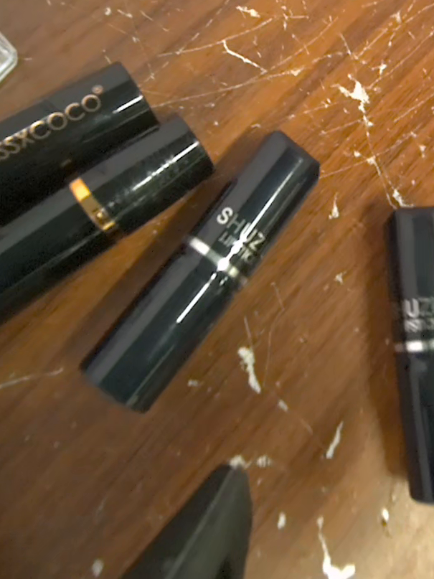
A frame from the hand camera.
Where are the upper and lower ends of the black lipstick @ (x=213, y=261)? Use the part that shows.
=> (x=300, y=147) and (x=112, y=397)
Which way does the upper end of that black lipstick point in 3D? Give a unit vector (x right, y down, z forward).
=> [0.60, -0.80, 0.00]
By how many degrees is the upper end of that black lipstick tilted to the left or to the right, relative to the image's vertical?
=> Right by 37 degrees.
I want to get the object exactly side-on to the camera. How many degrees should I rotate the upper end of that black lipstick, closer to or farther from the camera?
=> Turn it closer to the camera by 2 degrees.
